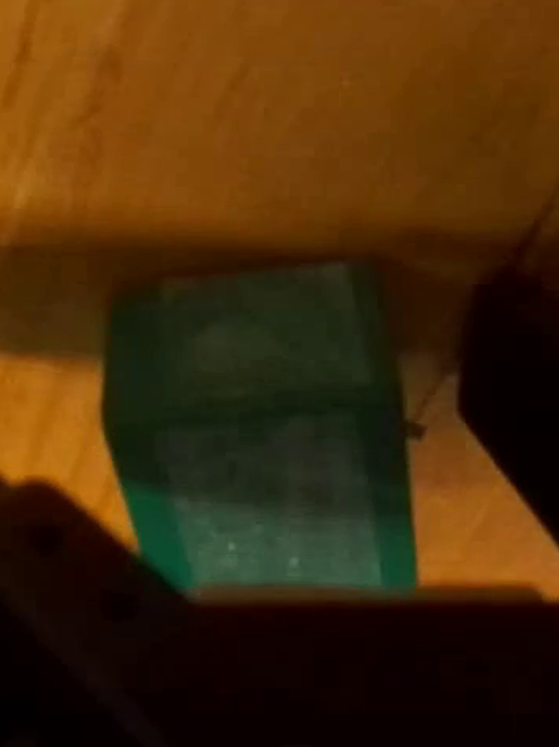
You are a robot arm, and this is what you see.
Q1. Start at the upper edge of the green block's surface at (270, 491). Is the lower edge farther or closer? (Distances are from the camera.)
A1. Farther

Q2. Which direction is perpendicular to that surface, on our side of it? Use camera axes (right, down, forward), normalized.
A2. x=0.03, y=0.51, z=-0.86

